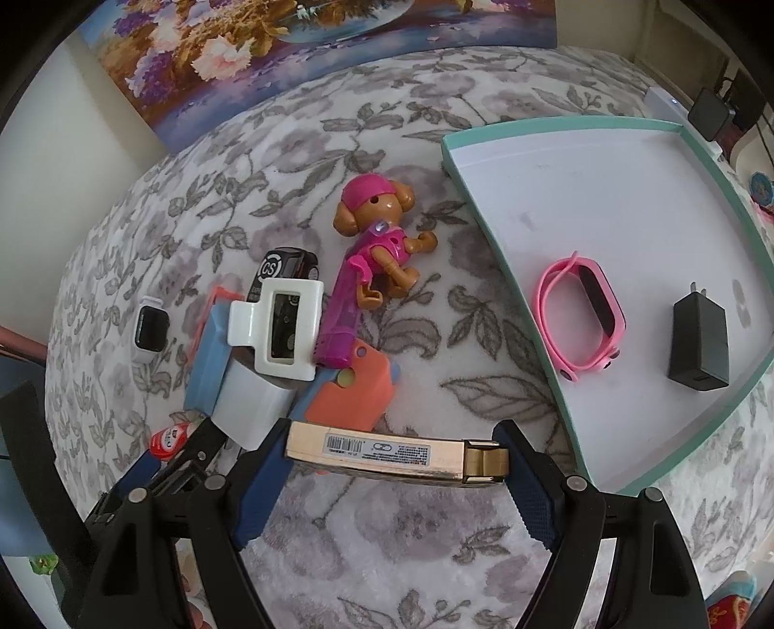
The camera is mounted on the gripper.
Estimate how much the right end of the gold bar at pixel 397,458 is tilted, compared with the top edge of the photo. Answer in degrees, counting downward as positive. 8
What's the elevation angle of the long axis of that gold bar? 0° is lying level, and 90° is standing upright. 9 degrees
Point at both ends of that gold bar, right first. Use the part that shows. 508,468 and 287,437
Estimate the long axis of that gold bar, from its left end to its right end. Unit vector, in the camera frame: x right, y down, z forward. (0.99, 0.13, -0.10)
